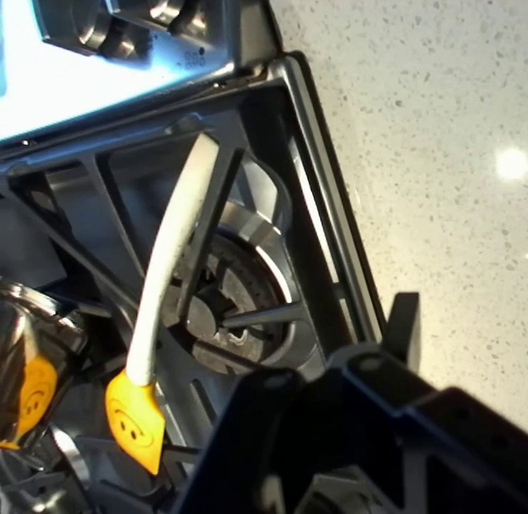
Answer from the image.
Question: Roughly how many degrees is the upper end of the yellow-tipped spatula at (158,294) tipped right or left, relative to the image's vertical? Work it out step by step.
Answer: Ends: upper (200,133); lower (112,474)
Result: 14 degrees right

